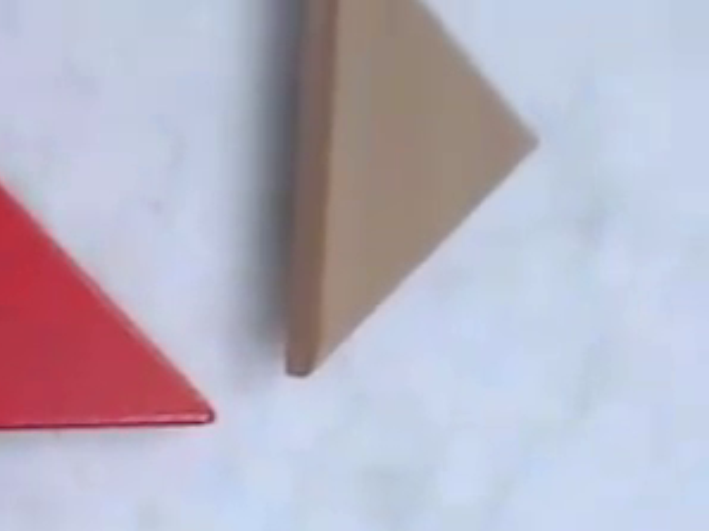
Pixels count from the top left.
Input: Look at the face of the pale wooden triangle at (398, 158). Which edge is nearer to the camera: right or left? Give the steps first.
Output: Normal (right, down, forward): [0.41, -0.03, -0.91]
Result: the left edge
